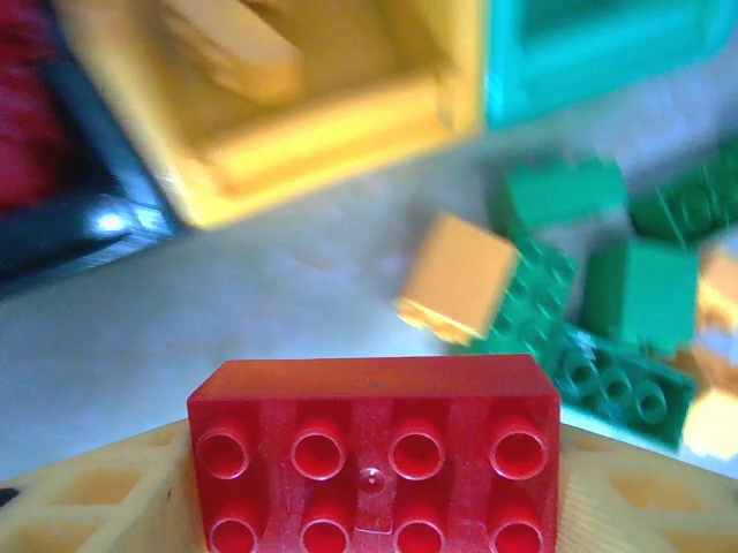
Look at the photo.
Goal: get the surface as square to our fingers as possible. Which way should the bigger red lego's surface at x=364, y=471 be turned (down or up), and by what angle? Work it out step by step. Normal (right, down, forward): (-0.04, 0.15, -0.99)
Fingers: (0.02, -0.49, 0.87)
Result: turn it 21 deg down
